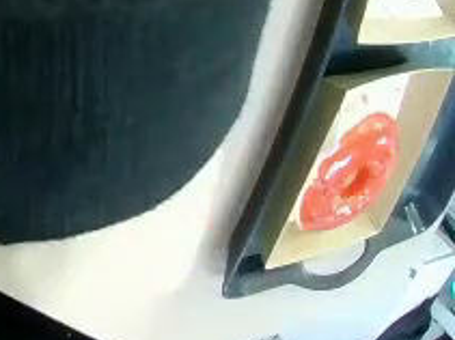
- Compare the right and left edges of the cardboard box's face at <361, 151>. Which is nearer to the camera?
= the left edge
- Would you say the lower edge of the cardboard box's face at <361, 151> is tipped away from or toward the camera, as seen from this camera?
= away from the camera
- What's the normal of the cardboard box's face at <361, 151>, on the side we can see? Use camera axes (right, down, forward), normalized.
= (0.62, 0.53, -0.59)
